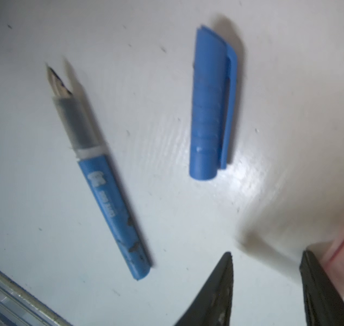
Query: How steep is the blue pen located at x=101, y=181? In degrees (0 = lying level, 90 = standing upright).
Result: 1°
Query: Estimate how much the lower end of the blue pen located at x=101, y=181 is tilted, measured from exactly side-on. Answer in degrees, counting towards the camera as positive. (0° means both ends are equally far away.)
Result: -8
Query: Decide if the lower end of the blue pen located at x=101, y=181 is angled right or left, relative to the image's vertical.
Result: right
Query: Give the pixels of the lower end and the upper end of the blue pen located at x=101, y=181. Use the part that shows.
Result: x=142, y=278 and x=51, y=66
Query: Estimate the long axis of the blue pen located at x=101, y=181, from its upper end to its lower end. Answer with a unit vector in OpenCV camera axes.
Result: [0.30, 0.95, 0.13]
